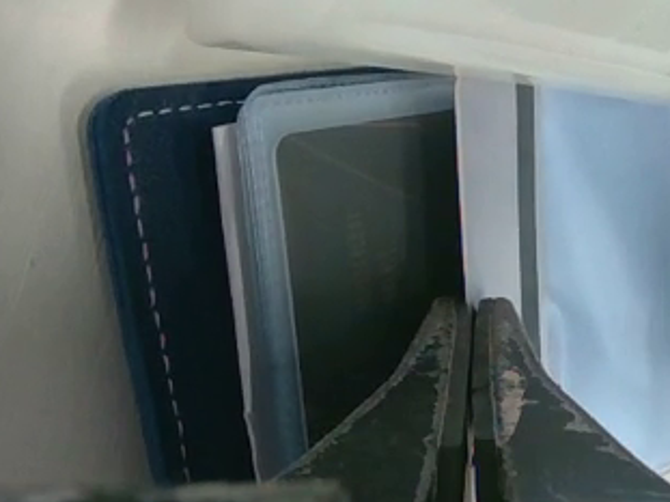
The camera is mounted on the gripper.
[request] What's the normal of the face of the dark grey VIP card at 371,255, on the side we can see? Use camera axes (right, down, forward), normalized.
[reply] x=0.62, y=0.01, z=-0.78
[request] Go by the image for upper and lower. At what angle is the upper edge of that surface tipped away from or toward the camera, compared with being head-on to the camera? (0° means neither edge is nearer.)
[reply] toward by 1 deg
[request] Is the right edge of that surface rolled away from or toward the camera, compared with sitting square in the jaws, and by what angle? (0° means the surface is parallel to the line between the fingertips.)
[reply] away by 48 deg
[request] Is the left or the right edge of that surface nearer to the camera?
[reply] left
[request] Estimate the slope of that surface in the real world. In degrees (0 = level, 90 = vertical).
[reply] 6 deg
